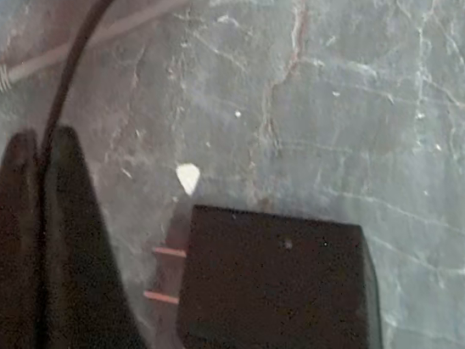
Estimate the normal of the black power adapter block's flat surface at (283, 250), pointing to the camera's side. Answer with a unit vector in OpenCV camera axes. x=0.02, y=-0.67, z=-0.74
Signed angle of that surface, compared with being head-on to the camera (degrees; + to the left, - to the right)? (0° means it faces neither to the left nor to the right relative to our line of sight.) -5
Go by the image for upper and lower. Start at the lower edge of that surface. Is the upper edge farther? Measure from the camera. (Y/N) Y
